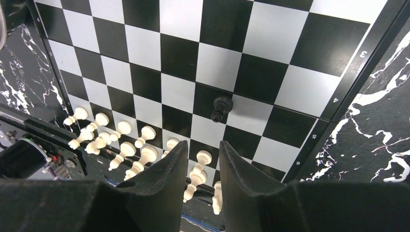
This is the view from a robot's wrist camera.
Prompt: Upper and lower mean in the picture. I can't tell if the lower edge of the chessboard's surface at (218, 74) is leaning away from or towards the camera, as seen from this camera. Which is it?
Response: Away

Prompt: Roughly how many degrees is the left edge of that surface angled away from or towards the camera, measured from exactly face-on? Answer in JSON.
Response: {"direction": "away", "degrees": 19}

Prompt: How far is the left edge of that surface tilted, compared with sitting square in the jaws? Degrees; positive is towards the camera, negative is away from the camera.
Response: -21

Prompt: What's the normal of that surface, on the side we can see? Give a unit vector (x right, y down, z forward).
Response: x=-0.36, y=0.55, z=-0.75

